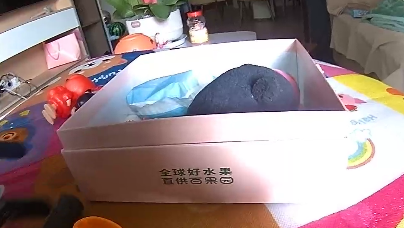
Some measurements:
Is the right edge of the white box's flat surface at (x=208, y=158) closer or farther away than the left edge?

closer

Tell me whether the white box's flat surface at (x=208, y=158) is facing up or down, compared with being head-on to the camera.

down

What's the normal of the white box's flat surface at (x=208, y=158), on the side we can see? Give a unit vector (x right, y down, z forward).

(-0.17, 0.41, -0.90)

